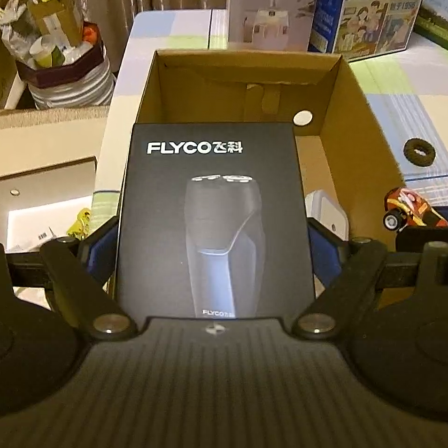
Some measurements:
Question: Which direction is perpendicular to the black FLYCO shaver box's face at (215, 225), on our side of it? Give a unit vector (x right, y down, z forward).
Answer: (0.02, -0.35, -0.94)

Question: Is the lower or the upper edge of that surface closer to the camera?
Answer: Lower

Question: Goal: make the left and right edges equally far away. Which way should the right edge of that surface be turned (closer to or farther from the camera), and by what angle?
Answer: 0 degrees

